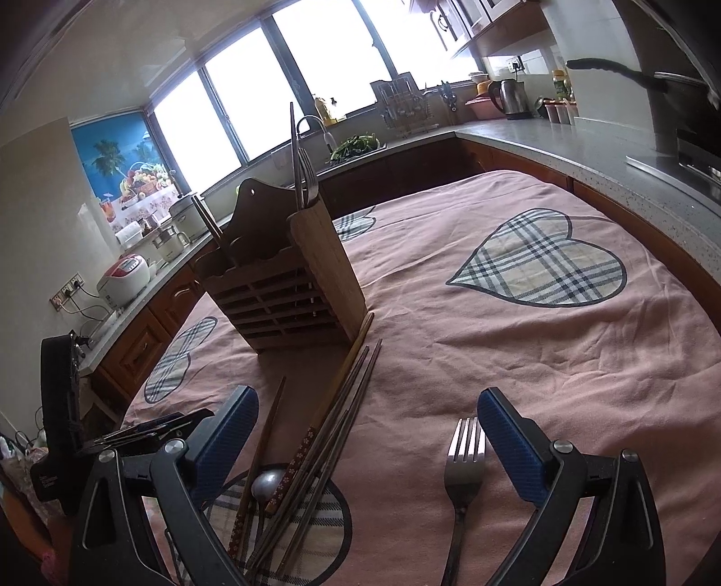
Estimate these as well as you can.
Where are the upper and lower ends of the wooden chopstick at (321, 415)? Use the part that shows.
(373, 312) and (268, 514)

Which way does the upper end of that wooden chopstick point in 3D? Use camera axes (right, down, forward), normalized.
(0.35, -0.57, 0.74)

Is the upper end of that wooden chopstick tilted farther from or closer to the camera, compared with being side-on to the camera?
Farther from the camera

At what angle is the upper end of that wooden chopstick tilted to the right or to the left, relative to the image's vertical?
27° to the right

